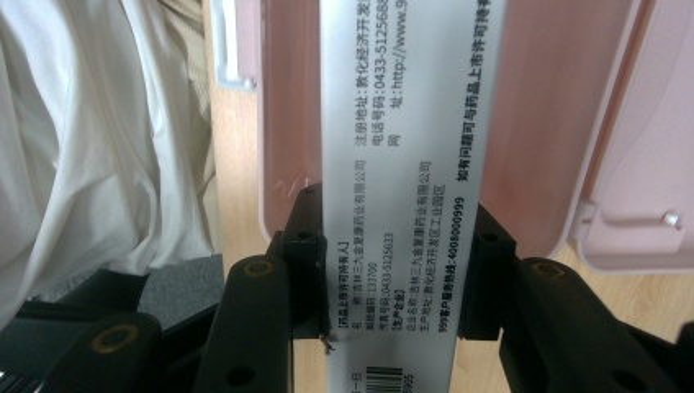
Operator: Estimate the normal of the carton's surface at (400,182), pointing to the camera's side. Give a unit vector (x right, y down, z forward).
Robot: (-0.04, 0.37, -0.93)
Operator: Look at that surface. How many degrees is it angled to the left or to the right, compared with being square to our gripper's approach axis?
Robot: 3° left.
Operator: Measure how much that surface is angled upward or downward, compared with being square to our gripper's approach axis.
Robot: 4° down.
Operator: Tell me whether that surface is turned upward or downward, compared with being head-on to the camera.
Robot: Down.
